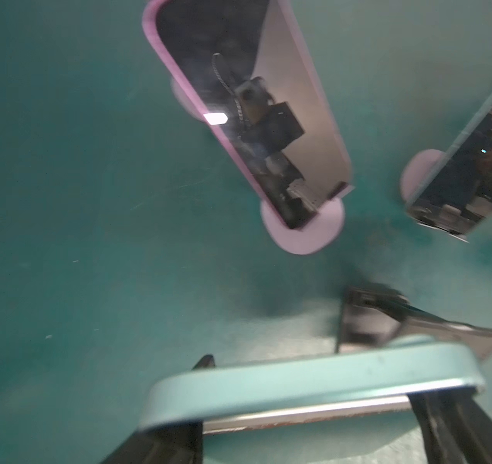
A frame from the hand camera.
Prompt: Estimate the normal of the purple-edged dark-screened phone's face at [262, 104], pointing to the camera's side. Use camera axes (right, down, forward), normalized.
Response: [0.31, 0.39, -0.87]

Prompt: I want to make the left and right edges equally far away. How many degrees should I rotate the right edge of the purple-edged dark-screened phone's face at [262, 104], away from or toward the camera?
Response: Turn it 21° toward the camera.

